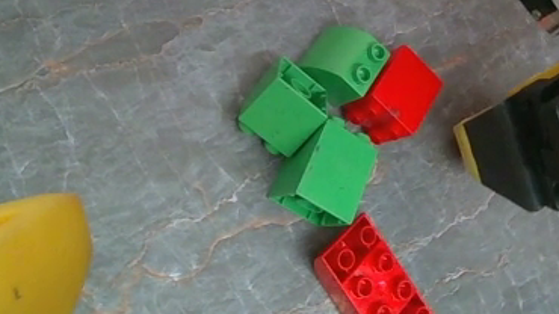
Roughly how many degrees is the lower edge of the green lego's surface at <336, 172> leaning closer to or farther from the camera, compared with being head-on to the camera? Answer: 6 deg closer
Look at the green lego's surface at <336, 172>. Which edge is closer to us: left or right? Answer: left
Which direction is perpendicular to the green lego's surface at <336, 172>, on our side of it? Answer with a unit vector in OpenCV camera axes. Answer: [0.41, -0.11, -0.91]
